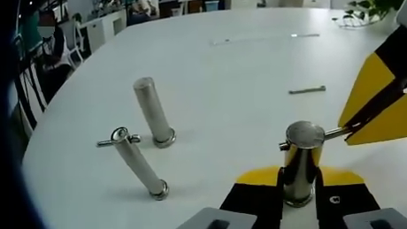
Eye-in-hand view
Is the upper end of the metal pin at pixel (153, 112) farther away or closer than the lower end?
Closer.

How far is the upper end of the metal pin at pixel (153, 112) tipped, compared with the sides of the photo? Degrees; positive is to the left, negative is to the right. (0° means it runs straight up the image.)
22

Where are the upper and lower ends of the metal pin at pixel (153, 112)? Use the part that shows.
(141, 78) and (168, 145)

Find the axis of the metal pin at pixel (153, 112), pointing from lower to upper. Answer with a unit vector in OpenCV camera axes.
x=-0.20, y=-0.77, z=-0.60

